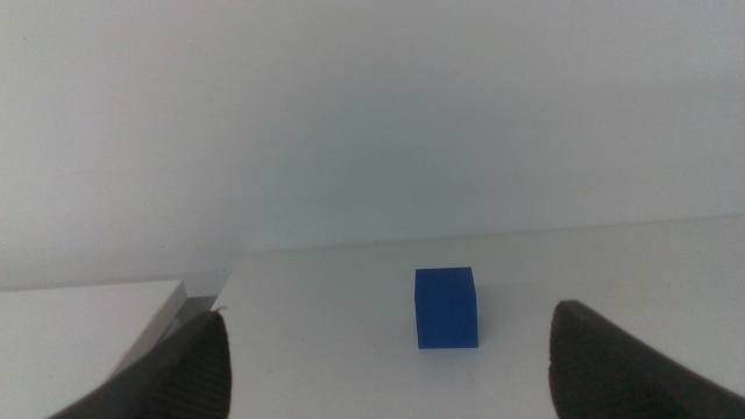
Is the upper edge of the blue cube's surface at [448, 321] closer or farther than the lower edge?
Closer
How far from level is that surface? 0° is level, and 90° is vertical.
89 degrees
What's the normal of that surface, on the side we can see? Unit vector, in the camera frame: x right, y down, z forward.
(-0.06, 0.39, -0.92)
